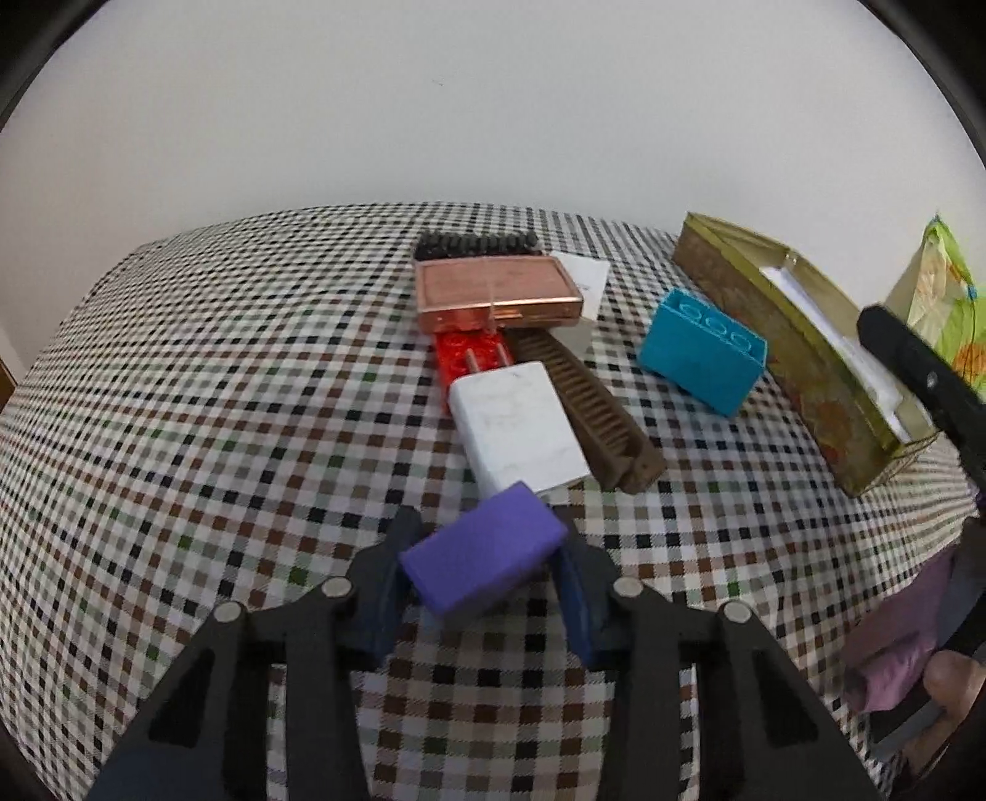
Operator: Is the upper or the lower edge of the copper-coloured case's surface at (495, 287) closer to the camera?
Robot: lower
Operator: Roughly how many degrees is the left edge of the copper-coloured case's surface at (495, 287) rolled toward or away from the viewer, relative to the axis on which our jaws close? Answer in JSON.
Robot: {"direction": "toward", "degrees": 2}
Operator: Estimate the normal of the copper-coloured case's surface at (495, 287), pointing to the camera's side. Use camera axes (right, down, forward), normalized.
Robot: x=0.06, y=-0.61, z=-0.79
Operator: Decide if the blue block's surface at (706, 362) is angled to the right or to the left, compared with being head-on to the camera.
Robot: left
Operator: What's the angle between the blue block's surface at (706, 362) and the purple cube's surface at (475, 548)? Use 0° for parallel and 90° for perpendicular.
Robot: 87°
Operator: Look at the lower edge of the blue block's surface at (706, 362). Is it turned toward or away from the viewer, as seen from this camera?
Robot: away
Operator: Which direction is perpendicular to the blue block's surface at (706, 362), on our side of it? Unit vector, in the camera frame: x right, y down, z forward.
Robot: x=-0.59, y=0.53, z=-0.61
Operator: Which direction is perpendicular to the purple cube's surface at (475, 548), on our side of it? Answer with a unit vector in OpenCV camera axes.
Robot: x=0.08, y=-0.66, z=-0.74
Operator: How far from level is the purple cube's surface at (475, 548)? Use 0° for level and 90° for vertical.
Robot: 1°
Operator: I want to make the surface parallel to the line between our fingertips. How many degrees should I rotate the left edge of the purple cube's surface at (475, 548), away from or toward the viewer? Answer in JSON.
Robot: {"turn": "away", "degrees": 3}
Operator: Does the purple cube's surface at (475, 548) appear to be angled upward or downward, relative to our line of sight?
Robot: up
